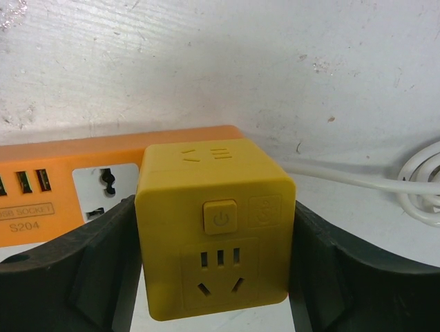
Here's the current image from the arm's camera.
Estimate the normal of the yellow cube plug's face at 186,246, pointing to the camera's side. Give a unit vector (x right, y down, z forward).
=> (0.15, 0.36, -0.92)
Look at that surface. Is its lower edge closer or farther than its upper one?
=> farther
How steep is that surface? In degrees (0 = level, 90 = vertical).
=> 1 degree
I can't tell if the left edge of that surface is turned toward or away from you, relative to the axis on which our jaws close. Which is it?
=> toward
